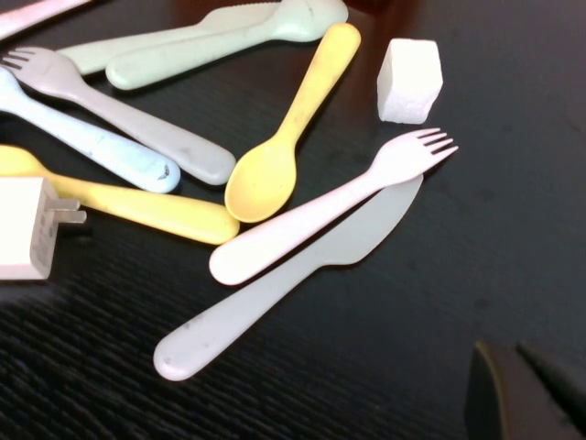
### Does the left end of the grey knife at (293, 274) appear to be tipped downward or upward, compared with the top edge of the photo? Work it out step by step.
Ends: left (156, 369); right (426, 182)
Result: downward

